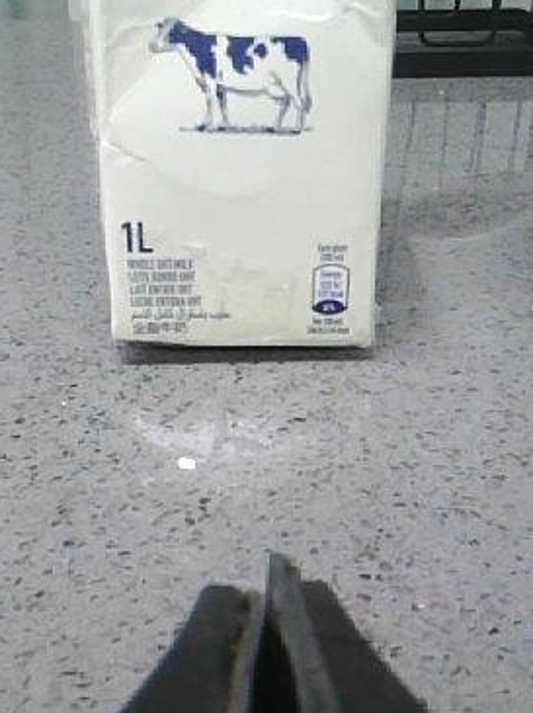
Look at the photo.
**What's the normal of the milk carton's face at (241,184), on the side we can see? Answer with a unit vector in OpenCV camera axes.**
[0.04, 0.41, -0.91]

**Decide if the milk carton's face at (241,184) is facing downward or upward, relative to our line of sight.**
downward

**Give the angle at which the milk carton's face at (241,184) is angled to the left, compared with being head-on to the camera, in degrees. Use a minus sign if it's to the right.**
-1

